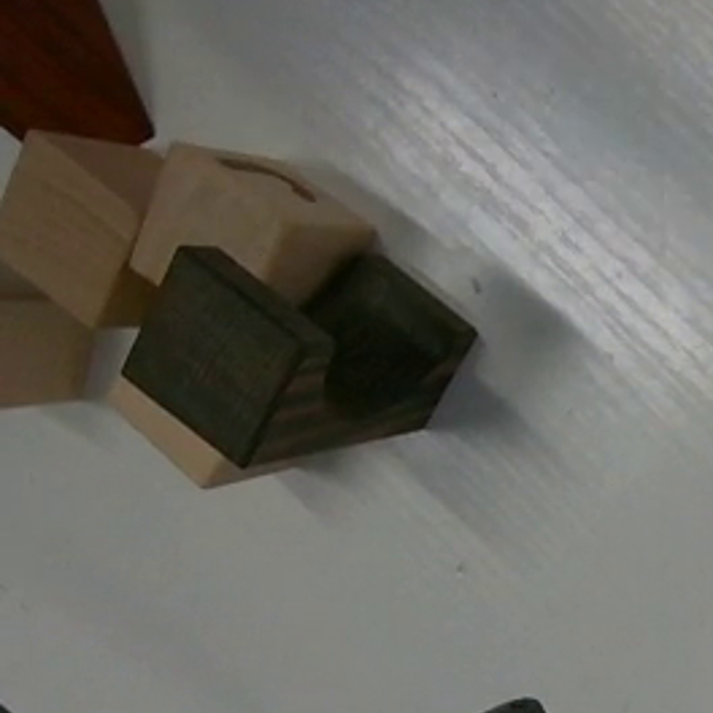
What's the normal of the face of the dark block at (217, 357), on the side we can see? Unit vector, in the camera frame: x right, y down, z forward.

x=-0.59, y=0.07, z=-0.81

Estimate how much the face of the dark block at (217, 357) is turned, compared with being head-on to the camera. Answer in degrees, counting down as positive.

6

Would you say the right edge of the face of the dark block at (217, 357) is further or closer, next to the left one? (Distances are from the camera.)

closer

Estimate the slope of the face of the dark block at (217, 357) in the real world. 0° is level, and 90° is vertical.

2°

